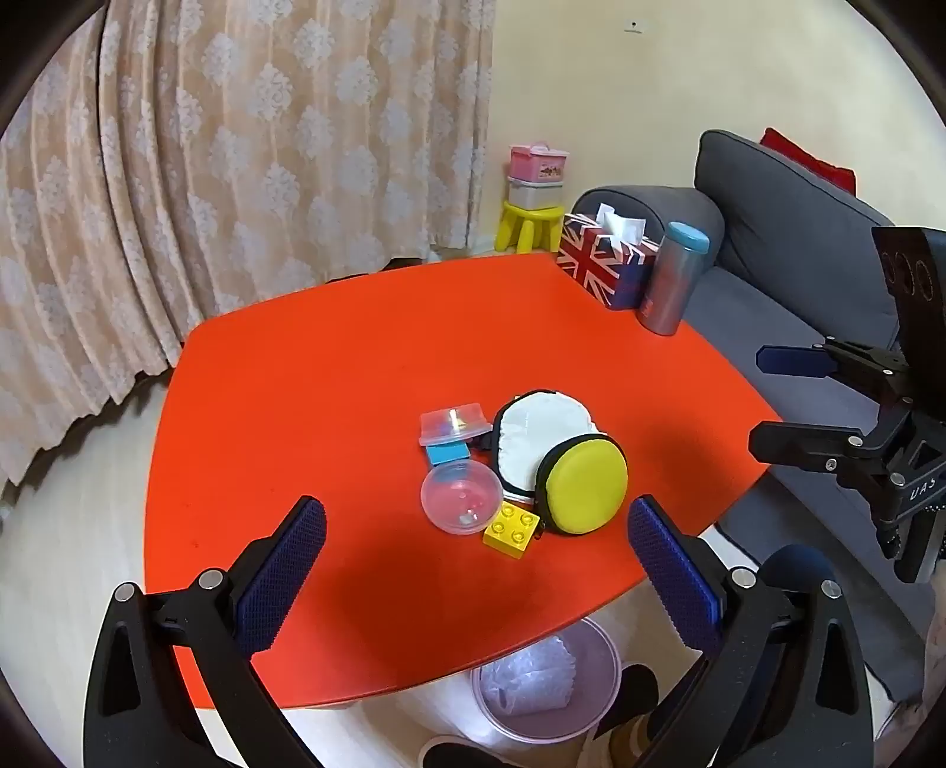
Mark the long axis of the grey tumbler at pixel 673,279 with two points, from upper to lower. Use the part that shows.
691,226 and 652,331
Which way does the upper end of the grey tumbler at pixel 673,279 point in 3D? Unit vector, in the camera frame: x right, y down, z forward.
[0.06, -0.72, -0.69]
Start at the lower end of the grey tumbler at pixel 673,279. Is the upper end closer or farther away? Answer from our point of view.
Closer
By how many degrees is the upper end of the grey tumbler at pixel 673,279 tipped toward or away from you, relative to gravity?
0°
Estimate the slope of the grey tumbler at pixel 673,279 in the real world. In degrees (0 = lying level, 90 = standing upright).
90°
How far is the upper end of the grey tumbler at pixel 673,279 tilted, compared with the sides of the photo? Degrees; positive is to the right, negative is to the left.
20
